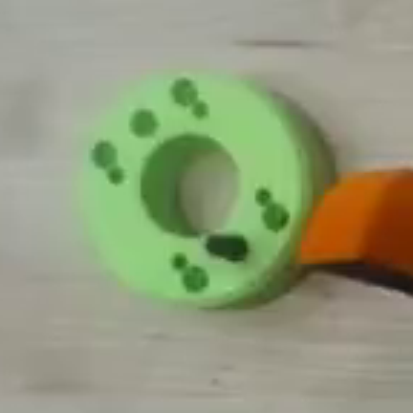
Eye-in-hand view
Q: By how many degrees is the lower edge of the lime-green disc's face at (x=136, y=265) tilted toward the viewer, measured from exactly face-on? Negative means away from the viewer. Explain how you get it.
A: Normal (right, down, forward): (-0.54, -0.16, -0.83)
Result: 8
